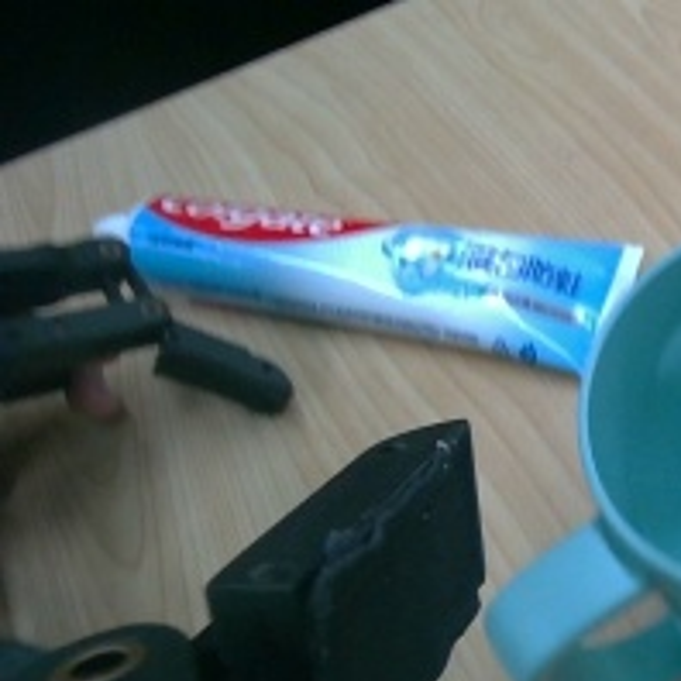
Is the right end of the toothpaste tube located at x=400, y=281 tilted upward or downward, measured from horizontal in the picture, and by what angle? Downward by 10°.
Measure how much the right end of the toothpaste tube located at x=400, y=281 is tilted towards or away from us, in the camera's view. Towards us by 32°.
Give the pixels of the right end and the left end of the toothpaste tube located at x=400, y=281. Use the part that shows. x=633, y=320 and x=97, y=229
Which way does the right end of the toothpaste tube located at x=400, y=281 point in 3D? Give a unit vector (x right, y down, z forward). [0.83, 0.15, -0.53]
